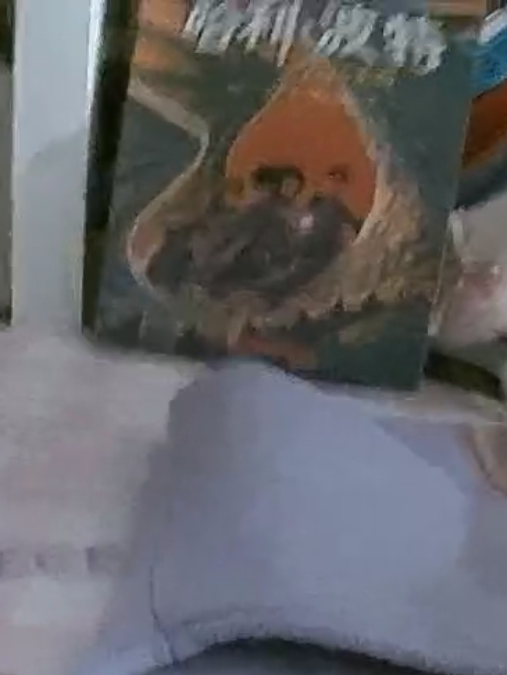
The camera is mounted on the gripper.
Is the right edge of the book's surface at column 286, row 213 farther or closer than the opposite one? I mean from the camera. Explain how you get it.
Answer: Normal (right, down, forward): x=-0.28, y=-0.02, z=-0.96
Result: Closer
